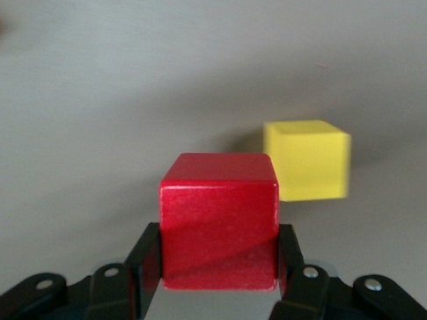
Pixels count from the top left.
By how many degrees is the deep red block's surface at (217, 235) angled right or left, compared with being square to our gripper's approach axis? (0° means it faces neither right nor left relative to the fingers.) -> 0 degrees.
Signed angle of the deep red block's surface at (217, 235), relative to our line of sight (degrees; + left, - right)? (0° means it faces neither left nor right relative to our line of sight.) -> 4
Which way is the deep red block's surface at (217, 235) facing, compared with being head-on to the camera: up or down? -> Down.
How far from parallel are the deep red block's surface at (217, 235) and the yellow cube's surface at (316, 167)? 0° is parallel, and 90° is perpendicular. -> 8 degrees.
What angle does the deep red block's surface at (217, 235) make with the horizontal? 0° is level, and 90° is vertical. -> 10 degrees.
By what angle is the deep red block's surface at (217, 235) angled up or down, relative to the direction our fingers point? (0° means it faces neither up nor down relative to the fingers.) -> Up by 1 degree.
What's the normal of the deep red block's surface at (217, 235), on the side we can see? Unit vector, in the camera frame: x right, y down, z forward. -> [-0.08, 0.21, -0.98]
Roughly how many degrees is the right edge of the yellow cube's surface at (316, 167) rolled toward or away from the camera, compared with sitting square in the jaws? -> Away by 6 degrees.
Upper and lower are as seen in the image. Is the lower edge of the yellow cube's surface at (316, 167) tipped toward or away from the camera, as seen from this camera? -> Away.
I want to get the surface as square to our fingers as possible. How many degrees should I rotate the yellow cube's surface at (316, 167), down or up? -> Turn it up by 3 degrees.
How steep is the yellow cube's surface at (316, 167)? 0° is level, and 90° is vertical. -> 2 degrees.
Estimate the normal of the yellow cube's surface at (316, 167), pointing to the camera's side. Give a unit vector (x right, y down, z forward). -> [0.03, 0.28, -0.96]
